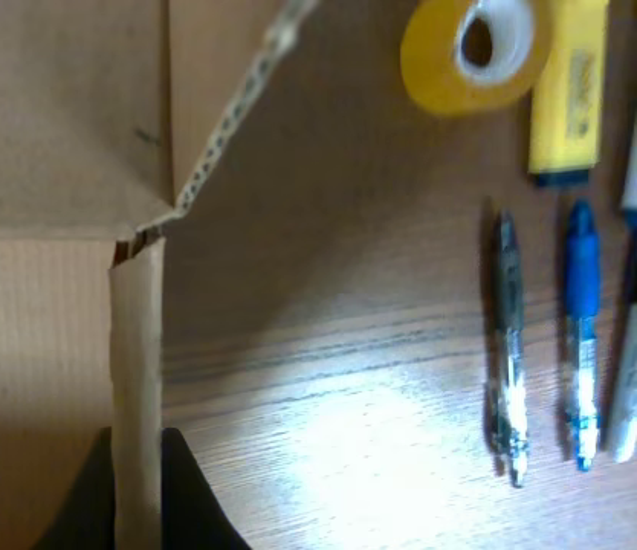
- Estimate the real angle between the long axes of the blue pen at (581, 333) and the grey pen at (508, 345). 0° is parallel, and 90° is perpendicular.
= 2 degrees
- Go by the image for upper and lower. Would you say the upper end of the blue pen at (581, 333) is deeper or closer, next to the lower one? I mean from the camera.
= closer
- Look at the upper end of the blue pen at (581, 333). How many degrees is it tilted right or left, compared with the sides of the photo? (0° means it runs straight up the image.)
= 0 degrees
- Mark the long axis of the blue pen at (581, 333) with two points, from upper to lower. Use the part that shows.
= (580, 200) and (582, 471)
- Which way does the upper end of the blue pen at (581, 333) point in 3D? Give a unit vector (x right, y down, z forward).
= (-0.13, -0.95, -0.30)
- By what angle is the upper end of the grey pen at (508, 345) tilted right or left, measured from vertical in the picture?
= 1 degree left
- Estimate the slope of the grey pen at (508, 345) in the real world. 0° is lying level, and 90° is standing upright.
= 2 degrees
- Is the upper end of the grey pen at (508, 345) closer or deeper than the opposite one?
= closer
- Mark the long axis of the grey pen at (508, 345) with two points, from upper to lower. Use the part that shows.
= (506, 212) and (510, 484)
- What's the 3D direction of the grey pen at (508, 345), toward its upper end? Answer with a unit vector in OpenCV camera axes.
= (-0.10, -0.95, -0.29)
